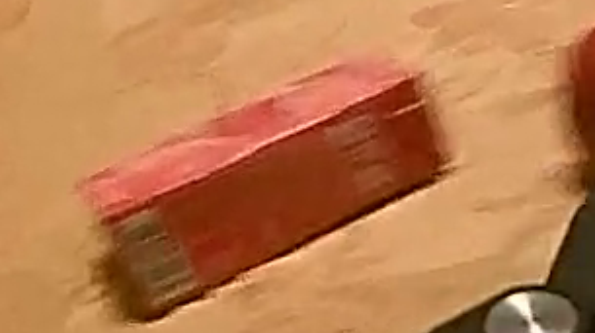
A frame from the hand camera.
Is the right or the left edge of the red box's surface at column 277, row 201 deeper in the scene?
Right
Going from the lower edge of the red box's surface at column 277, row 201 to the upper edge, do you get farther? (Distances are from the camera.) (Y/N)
N
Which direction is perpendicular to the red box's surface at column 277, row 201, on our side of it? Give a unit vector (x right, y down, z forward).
x=0.27, y=0.24, z=-0.93
